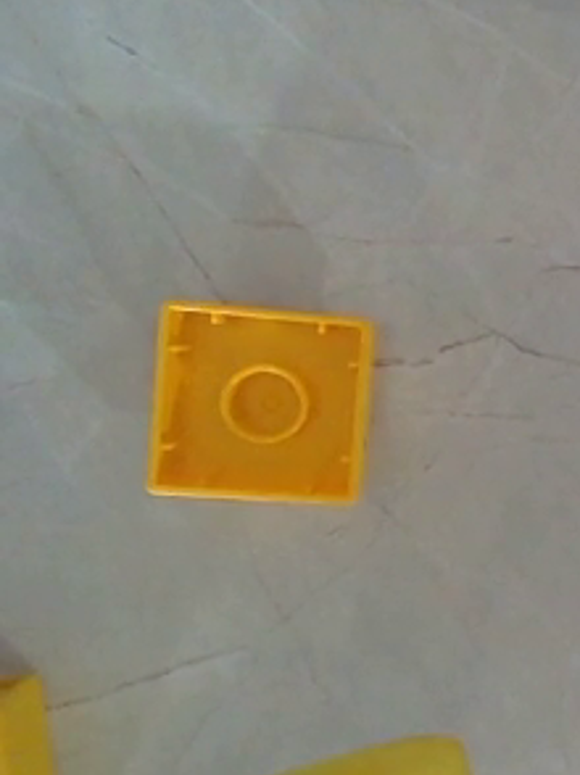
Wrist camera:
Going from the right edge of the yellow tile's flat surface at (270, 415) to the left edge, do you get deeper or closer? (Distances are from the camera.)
Deeper
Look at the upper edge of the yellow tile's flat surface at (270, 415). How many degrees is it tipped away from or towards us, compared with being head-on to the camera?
Towards by 5 degrees
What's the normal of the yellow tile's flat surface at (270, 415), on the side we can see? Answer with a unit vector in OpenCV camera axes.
x=-0.20, y=0.06, z=-0.98
